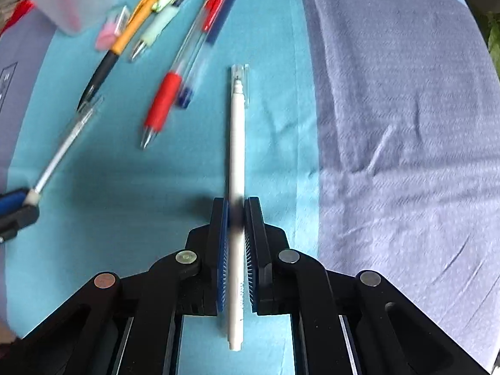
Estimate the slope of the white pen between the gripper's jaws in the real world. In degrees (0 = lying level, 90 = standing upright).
2°.

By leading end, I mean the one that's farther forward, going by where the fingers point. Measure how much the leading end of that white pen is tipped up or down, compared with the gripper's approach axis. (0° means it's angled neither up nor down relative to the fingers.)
54° up.

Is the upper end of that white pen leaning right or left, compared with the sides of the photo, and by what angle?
1° right.

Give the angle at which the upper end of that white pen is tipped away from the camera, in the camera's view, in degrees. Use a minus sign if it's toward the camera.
7

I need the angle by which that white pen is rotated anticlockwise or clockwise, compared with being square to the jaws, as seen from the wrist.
1° clockwise.

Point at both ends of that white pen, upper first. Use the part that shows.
(237, 64) and (235, 350)

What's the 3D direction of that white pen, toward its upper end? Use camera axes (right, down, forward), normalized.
(-0.01, -0.99, 0.17)

